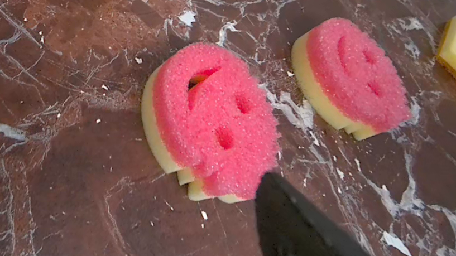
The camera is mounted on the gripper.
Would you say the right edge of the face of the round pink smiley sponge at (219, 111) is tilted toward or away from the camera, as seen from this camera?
Away.
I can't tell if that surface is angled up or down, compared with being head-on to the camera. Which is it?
Up.
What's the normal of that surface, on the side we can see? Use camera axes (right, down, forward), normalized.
(0.62, -0.29, -0.73)
